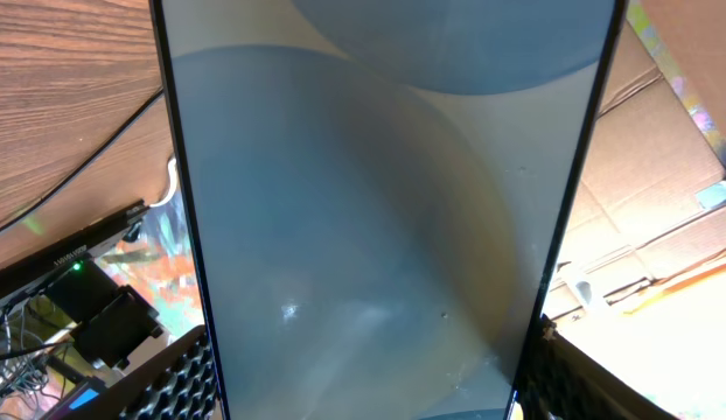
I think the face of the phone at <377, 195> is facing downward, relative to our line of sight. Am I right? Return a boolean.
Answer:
true
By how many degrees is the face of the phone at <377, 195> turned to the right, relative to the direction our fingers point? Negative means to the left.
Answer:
1
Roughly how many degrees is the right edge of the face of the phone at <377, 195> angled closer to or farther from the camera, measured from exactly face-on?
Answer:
farther by 4 degrees
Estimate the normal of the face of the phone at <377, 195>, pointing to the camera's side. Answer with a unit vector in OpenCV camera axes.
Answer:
[0.03, 0.39, -0.92]
